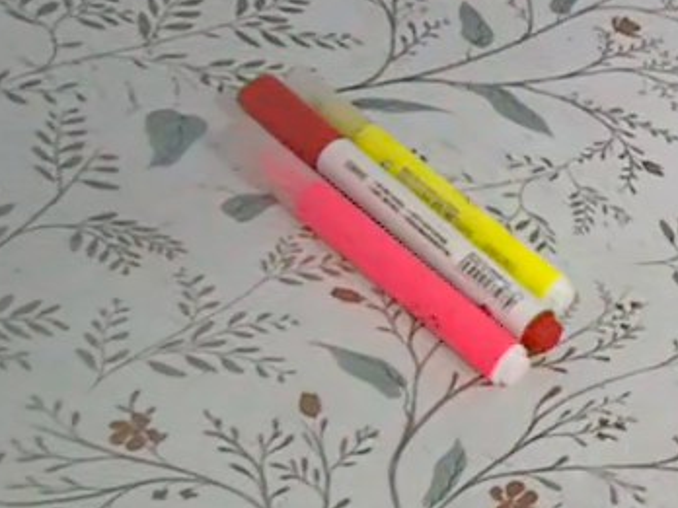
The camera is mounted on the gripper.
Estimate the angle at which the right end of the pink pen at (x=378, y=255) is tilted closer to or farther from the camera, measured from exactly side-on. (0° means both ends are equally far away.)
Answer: 31° closer to the camera.
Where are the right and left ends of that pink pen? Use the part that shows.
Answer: (x=520, y=374) and (x=222, y=124)
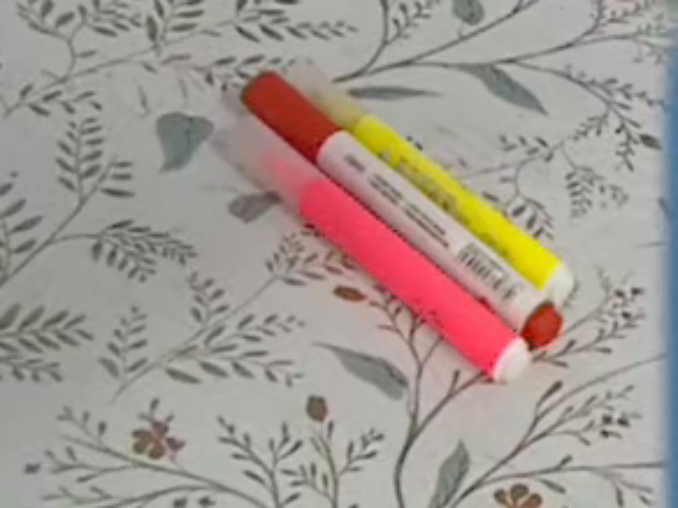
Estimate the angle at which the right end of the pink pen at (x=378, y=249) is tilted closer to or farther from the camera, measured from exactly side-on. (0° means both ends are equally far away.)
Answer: 31° closer to the camera.
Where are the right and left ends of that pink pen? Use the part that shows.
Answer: (x=519, y=369) and (x=228, y=123)
